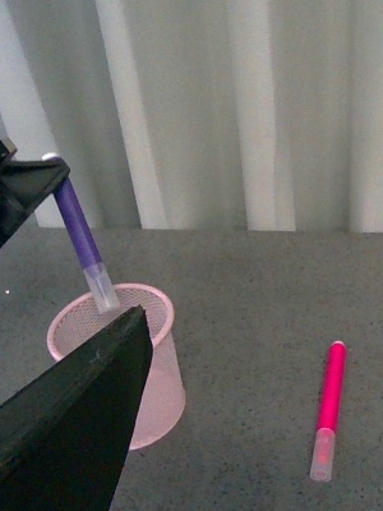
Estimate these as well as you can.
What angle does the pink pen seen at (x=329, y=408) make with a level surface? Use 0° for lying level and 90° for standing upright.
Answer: 4 deg
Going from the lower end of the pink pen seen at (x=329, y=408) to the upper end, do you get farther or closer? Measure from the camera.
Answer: farther
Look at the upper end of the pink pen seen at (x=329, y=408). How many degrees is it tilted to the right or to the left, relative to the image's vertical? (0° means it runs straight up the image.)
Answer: 8 deg to the right
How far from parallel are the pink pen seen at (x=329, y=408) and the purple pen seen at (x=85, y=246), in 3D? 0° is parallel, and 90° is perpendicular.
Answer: 77 deg
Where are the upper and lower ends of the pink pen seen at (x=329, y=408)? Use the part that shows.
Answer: (x=338, y=341) and (x=319, y=481)
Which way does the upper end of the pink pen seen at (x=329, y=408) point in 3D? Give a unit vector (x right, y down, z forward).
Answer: x=0.32, y=-0.63, z=0.71
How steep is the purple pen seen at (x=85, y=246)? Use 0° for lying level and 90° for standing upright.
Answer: 75 deg
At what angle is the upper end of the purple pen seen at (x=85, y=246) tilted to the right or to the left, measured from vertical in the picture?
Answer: 21 deg to the left
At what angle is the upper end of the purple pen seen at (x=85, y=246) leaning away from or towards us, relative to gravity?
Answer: 15 deg away from us
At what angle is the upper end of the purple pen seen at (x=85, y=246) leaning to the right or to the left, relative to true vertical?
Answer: 5 deg to the left
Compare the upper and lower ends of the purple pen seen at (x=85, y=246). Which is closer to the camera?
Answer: the upper end
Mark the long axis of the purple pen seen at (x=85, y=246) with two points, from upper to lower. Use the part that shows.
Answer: (x=59, y=181) and (x=110, y=311)
